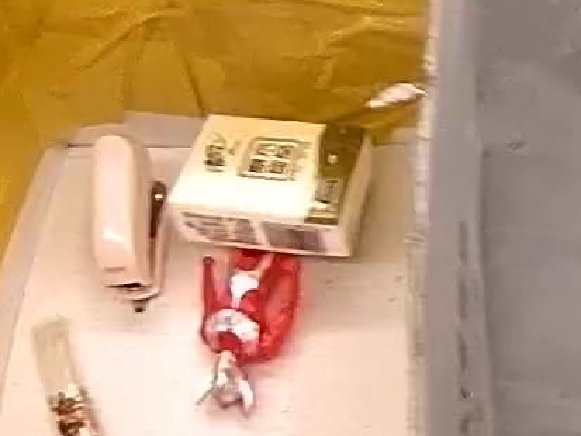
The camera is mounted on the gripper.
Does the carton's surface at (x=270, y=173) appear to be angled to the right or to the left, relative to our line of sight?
left
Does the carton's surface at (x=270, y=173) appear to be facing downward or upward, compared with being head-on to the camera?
up
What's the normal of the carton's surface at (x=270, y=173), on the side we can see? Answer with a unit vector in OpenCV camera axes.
x=-0.22, y=-0.67, z=-0.71
